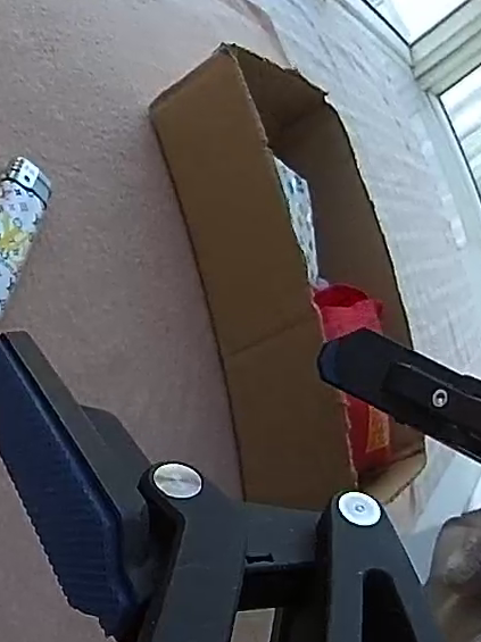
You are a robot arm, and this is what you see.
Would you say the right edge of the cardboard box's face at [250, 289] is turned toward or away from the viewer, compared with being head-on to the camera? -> Toward the viewer.
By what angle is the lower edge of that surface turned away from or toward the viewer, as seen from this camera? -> 2 degrees away from the viewer.
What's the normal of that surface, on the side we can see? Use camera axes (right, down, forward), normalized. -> [-0.53, 0.05, -0.85]
